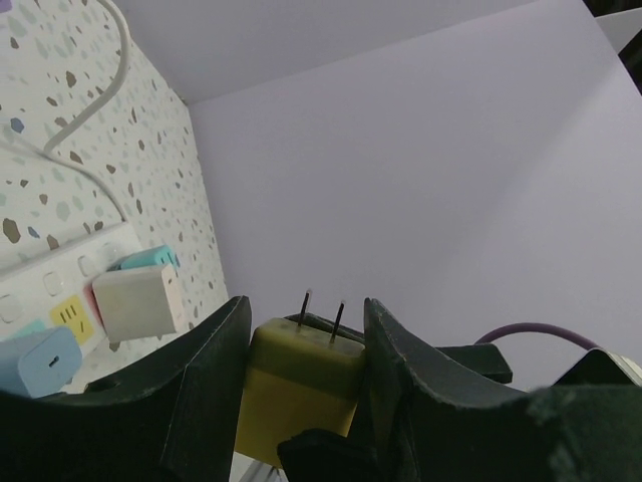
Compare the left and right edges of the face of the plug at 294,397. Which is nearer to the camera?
The right edge
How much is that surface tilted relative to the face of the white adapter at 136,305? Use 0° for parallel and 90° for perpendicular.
14°
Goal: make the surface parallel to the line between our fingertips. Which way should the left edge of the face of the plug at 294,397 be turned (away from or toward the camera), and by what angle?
Turn it toward the camera by 6°
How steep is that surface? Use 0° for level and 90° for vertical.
85°
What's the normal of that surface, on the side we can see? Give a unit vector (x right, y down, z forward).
x=-0.11, y=0.04, z=-0.99
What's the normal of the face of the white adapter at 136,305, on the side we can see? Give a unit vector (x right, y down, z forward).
x=0.04, y=0.23, z=-0.97
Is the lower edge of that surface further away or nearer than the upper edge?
Further away
